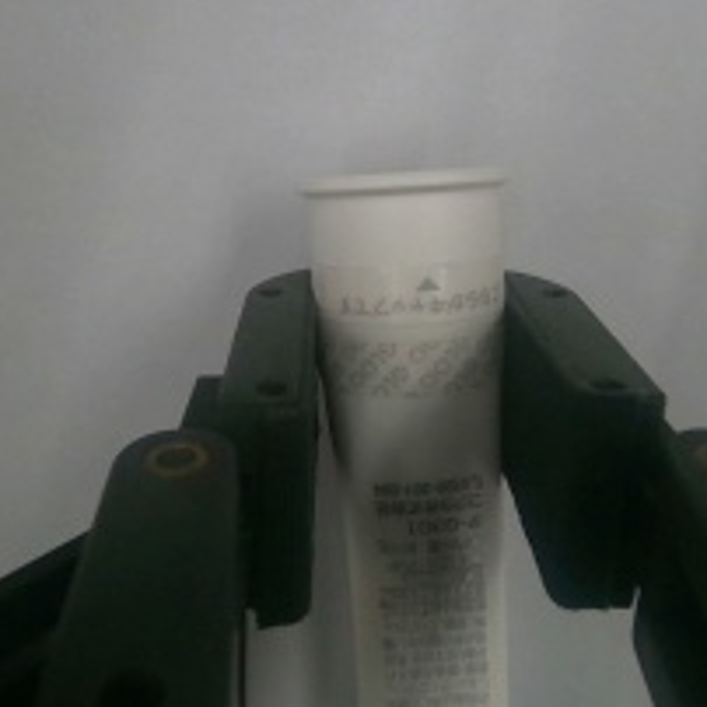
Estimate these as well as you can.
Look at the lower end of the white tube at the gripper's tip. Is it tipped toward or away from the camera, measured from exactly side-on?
away
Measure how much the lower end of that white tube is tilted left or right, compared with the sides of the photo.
4 degrees right
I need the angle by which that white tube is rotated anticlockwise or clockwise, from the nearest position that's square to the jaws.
6 degrees anticlockwise
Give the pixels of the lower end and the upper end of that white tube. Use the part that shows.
439,705 and 398,173
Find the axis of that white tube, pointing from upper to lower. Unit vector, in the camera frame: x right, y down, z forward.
x=0.08, y=0.98, z=0.19
